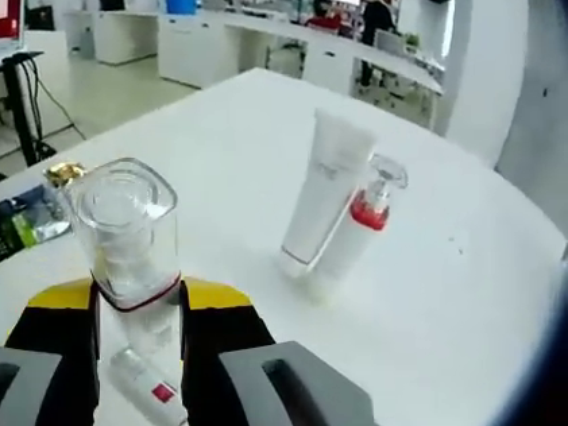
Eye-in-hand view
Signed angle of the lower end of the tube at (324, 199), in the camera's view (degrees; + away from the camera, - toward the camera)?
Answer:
34
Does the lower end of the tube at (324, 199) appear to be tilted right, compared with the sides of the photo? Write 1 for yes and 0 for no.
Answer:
0
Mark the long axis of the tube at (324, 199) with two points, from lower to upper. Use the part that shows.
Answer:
(285, 273) and (352, 121)
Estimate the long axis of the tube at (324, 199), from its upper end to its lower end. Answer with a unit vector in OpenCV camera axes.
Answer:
x=-0.30, y=0.74, z=0.60
